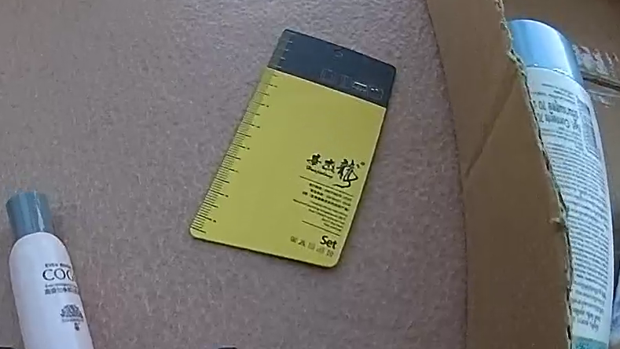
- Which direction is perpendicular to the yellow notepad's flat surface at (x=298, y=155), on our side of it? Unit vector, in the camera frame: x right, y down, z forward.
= [0.09, -0.48, -0.87]
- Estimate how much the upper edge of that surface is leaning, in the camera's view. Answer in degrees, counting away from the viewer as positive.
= 31
